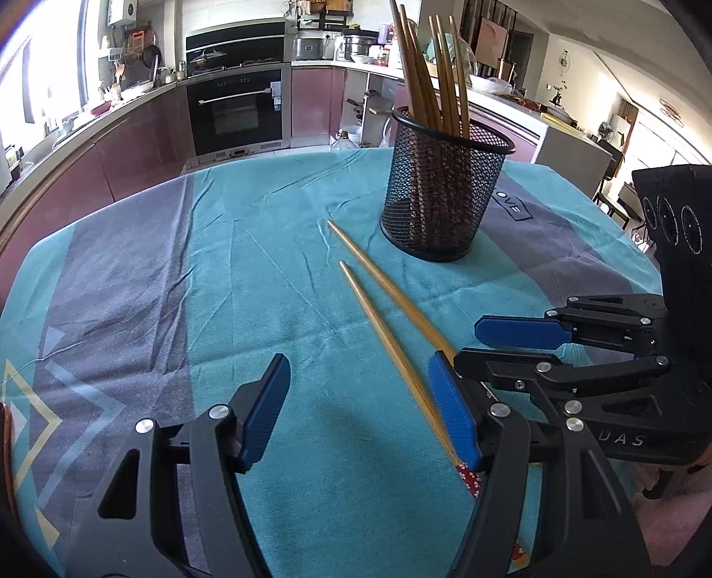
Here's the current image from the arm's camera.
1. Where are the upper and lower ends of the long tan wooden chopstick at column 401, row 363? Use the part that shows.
column 341, row 260 and column 460, row 464
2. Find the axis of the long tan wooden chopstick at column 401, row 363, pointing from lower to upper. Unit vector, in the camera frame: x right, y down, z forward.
x=-0.41, y=-0.71, z=0.57
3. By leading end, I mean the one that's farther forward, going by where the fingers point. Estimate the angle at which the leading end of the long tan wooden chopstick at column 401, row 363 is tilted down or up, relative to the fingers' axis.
Up by 35°
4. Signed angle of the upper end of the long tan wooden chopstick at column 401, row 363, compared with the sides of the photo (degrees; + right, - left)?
-30
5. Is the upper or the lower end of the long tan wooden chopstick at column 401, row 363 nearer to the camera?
Lower
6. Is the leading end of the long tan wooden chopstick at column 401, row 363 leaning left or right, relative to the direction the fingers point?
Left
